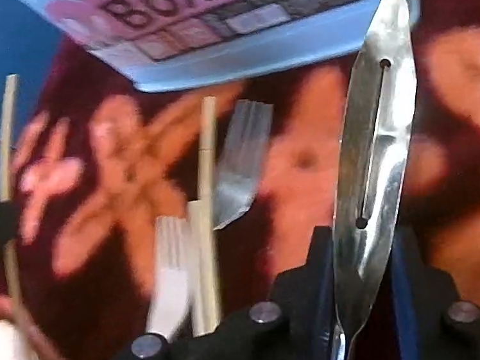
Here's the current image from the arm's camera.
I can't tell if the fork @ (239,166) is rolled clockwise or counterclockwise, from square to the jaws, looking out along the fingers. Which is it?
CW

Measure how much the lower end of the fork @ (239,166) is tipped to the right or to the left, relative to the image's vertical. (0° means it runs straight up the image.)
15 deg left

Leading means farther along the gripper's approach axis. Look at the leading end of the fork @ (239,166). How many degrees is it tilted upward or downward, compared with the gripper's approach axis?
55 deg up

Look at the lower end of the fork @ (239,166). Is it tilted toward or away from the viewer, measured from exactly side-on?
toward

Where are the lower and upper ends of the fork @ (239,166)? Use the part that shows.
(223,231) and (257,100)

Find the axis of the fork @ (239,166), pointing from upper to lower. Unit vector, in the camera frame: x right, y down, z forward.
x=-0.25, y=0.95, z=-0.18

